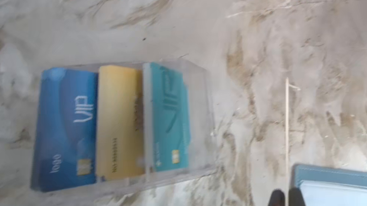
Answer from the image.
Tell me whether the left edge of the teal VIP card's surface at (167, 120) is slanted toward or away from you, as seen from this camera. Toward me.
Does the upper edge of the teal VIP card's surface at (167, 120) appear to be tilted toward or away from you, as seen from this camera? Away from me.
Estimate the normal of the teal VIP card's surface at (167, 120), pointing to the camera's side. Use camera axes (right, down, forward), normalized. [0.79, -0.21, -0.57]
